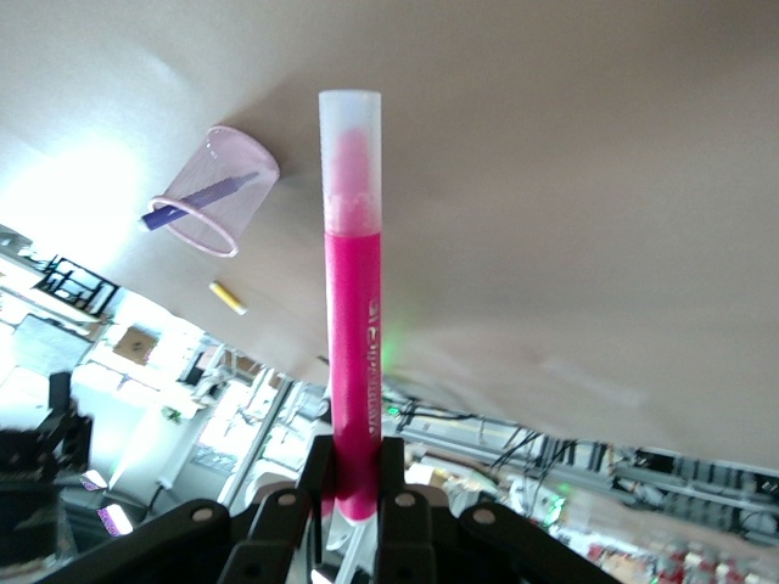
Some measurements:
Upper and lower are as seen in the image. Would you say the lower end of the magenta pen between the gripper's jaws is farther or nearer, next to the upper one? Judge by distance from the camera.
Farther

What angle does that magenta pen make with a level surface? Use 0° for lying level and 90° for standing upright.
43 degrees

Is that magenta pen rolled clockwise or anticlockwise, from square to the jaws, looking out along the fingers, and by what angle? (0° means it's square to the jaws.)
0 degrees

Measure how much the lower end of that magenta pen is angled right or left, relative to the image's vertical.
Right by 2 degrees

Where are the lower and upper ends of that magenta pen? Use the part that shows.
(361, 521) and (346, 90)

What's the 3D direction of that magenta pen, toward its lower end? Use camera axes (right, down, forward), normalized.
[0.01, 0.95, 0.31]

